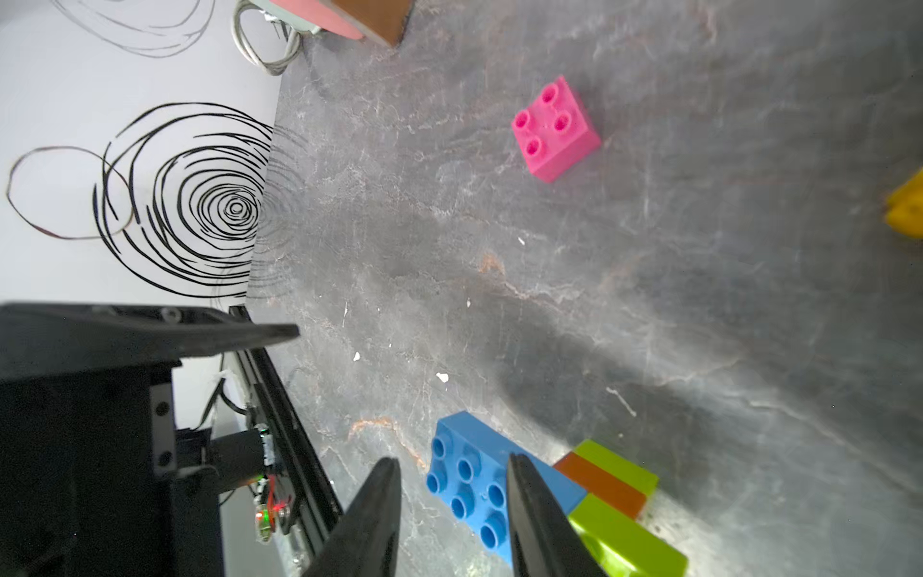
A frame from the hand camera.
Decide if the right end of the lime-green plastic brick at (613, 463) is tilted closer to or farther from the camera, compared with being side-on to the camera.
closer to the camera
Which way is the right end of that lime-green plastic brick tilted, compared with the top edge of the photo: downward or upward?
downward
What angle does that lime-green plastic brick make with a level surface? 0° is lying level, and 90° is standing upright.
1 degree
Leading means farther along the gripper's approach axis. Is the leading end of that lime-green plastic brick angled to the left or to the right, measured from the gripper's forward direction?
to the left
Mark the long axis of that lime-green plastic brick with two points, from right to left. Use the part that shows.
(655, 488) and (576, 442)
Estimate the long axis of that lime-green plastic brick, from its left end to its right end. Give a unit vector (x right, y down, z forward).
(0.71, 0.22, -0.67)
